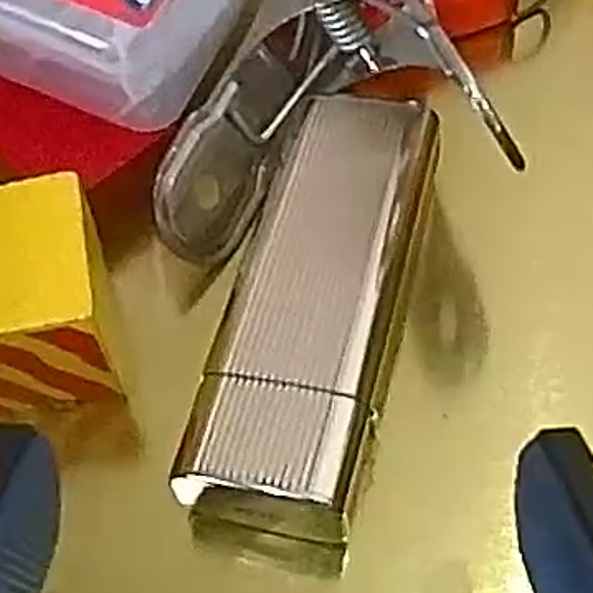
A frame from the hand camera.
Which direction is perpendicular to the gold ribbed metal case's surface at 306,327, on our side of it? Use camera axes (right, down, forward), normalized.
x=-0.03, y=-0.48, z=-0.88
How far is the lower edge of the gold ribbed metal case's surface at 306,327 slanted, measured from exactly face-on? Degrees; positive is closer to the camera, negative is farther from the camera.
27
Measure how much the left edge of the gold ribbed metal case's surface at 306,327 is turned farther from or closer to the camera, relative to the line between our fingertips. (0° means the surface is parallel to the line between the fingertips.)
3° farther.
